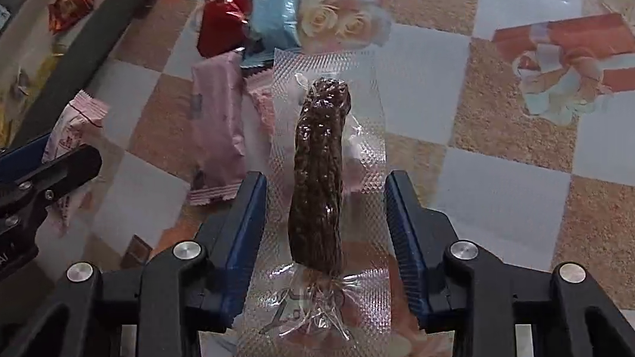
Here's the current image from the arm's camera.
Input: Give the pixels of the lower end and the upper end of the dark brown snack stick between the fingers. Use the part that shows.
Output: (x=311, y=275) and (x=324, y=77)
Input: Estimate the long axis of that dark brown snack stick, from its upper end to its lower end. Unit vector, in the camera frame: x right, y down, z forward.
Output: x=-0.06, y=0.98, z=-0.19
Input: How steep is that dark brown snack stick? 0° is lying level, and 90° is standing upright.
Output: 1 degree
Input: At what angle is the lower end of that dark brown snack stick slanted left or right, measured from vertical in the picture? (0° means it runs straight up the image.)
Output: left by 4 degrees
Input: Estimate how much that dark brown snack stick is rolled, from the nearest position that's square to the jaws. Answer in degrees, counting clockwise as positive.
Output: 4
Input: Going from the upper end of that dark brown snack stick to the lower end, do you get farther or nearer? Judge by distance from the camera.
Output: nearer
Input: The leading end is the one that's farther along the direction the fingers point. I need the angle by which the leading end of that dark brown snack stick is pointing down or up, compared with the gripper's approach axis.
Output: up by 49 degrees
